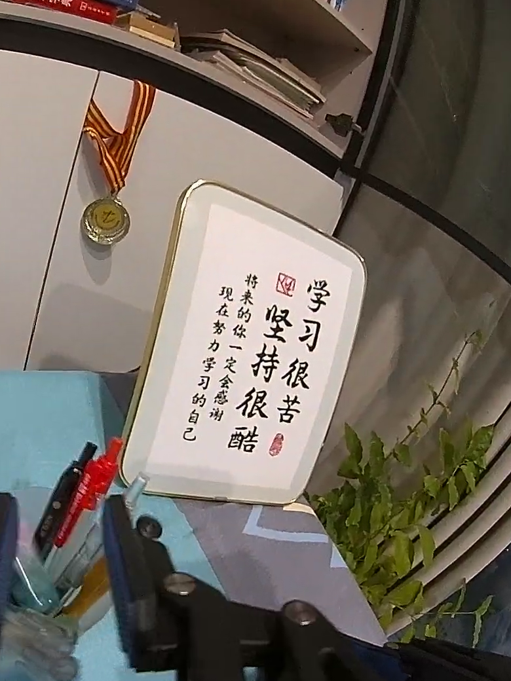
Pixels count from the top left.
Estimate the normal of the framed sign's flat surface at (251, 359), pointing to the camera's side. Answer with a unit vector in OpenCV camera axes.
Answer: (0.53, 0.14, -0.84)
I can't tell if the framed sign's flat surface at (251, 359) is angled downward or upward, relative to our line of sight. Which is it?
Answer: down
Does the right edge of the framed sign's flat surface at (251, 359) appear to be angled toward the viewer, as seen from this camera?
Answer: no
